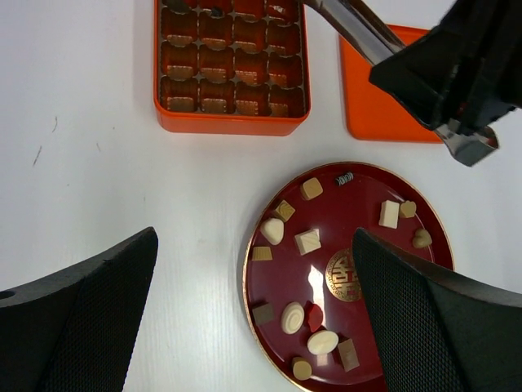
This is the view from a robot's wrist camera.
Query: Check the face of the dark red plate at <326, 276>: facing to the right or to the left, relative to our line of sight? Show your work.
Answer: Normal (right, down, forward): [0.24, -0.14, -0.96]
Result: Right.
